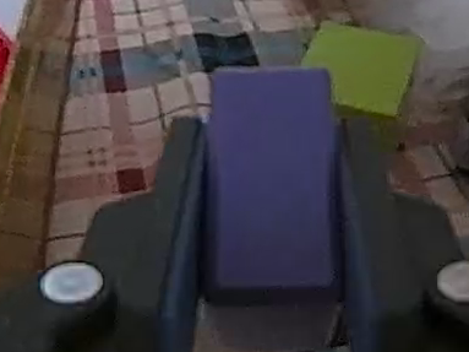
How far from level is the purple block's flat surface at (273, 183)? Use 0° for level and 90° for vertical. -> 18°.
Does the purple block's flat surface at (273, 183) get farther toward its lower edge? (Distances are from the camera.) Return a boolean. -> False
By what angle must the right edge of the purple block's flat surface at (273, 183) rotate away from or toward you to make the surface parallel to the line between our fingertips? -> Turn it away from me by 1°.
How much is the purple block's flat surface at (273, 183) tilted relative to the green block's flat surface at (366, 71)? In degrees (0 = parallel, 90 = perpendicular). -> 19°.
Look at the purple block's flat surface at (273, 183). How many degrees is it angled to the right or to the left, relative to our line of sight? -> 0°.
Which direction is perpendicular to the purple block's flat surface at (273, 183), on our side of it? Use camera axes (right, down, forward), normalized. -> [-0.05, -0.45, -0.89]
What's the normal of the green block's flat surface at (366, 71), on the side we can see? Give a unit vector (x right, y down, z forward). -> [0.01, -0.71, -0.70]
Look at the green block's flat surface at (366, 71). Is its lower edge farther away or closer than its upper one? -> Closer.
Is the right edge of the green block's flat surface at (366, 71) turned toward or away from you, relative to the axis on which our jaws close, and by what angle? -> Away by 2°.
